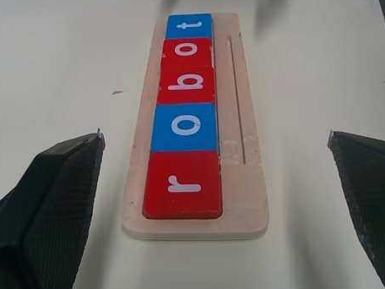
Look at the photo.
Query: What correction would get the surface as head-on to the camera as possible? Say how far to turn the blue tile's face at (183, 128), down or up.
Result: turn it 43° down
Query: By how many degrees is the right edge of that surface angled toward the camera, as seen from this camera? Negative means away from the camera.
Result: 5
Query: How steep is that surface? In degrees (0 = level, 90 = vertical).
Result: 2°
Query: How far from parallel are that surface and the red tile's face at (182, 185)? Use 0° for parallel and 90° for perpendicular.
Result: 5°
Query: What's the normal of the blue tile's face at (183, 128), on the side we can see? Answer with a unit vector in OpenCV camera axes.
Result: x=-0.05, y=-0.65, z=-0.76
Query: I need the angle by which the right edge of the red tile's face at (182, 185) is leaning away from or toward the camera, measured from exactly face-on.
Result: 5° toward
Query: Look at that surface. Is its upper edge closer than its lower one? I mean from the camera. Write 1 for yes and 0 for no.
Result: 0
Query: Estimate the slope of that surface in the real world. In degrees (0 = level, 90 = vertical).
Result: 2°
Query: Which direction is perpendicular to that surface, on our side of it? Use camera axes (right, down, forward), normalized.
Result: x=-0.05, y=-0.59, z=-0.81
